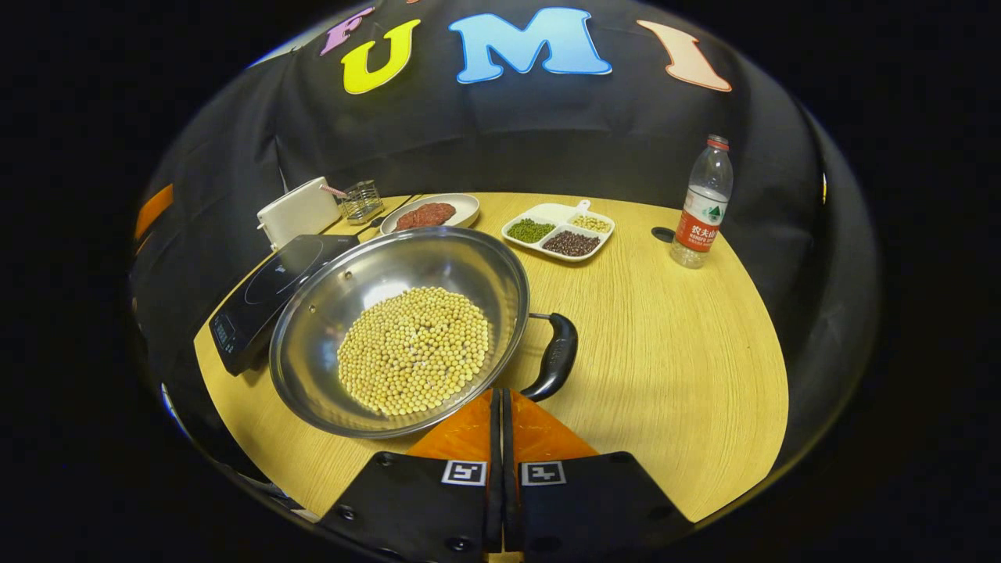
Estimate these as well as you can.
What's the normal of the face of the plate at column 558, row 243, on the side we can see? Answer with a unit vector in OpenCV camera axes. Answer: [-0.14, -0.71, -0.69]
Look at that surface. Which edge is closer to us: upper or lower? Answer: Lower.
